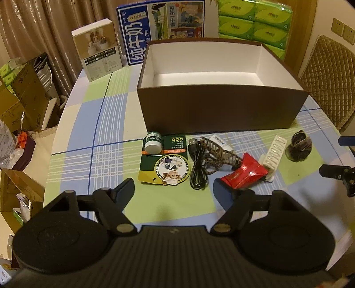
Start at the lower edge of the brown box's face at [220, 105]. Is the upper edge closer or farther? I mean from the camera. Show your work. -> Normal (right, down, forward): [0.04, 0.82, -0.58]
Result: Closer
